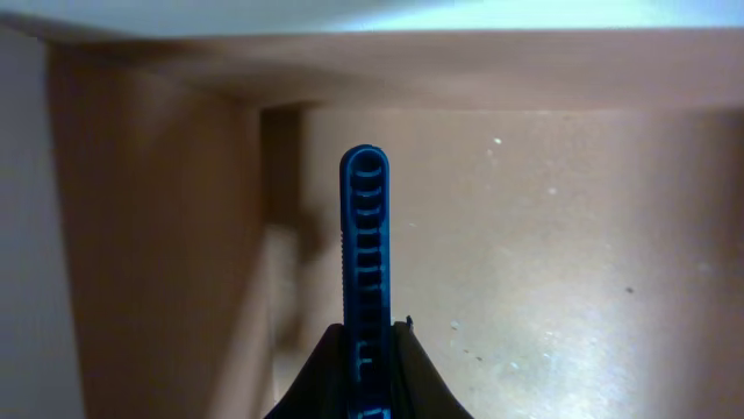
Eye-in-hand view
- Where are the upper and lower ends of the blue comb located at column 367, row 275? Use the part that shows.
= column 364, row 145 and column 370, row 418
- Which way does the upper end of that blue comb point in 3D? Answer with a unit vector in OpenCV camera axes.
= x=-0.02, y=-1.00, z=-0.03
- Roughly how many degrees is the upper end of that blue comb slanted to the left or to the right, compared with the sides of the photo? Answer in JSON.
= {"direction": "left", "degrees": 1}
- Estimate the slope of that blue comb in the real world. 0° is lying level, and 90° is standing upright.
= 6°
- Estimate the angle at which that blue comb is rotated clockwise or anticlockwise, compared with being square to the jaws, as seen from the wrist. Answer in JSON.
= {"direction": "anticlockwise", "degrees": 2}
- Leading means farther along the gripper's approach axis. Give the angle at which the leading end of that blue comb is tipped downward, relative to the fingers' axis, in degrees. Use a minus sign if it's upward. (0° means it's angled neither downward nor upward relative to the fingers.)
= -66
